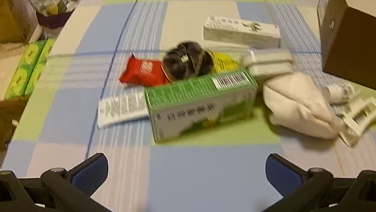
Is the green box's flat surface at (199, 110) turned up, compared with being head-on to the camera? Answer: No.
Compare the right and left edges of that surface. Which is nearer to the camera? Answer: Left.
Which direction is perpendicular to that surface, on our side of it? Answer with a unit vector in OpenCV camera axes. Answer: (0.30, 0.67, -0.68)
